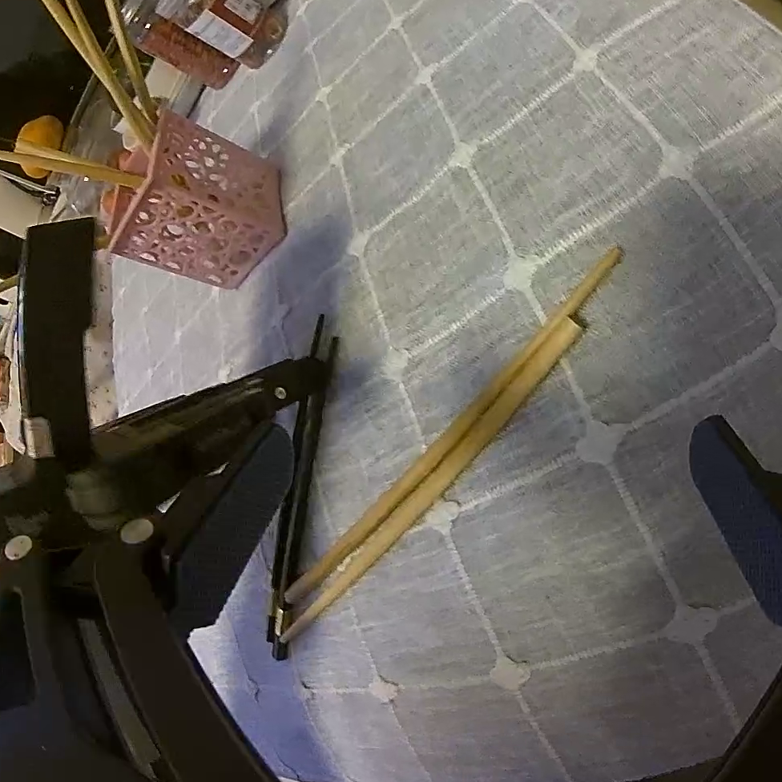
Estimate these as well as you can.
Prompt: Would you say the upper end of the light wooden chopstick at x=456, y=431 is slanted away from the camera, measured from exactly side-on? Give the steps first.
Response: Ends: upper x=619, y=247; lower x=285, y=603
Axis, lower to upper (right, down, forward): x=0.57, y=-0.69, z=-0.45
Result: No.

